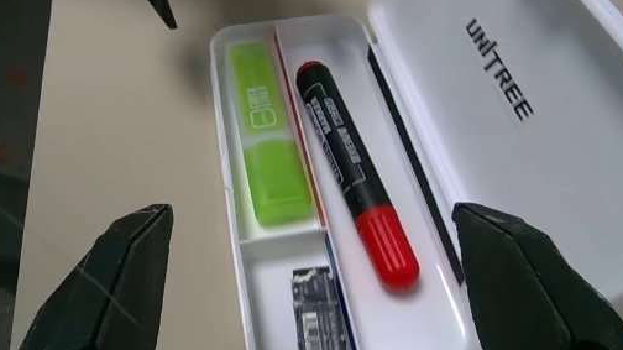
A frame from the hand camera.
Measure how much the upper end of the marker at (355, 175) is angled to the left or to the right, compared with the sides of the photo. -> 24° left
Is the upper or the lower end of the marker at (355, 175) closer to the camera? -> lower
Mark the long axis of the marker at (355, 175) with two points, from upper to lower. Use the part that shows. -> (304, 63) and (406, 289)
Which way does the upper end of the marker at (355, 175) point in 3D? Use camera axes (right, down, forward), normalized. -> [-0.31, -0.79, 0.54]
